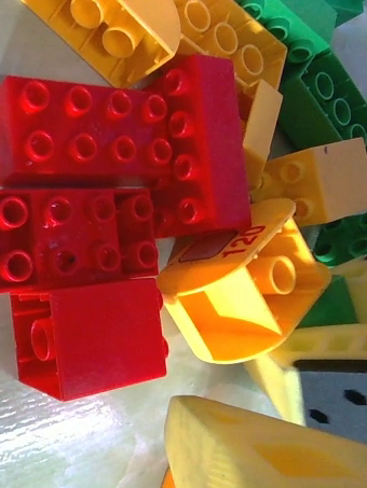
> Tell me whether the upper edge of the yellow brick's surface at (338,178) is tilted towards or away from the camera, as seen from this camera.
Away.
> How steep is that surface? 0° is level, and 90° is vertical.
8 degrees.
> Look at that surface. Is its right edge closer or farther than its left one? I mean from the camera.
Farther.
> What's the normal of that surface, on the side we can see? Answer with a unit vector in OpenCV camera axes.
(0.59, -0.11, -0.80)
